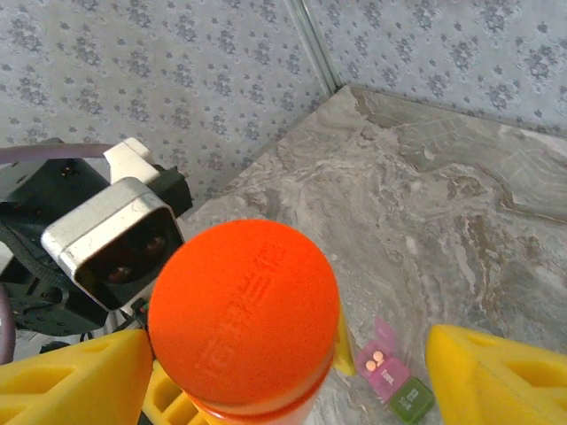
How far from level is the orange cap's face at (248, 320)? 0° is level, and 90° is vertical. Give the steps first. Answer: Normal (right, down, forward): (0.02, -0.59, -0.81)
Up: (-0.44, -0.62, -0.65)
Result: 28 degrees
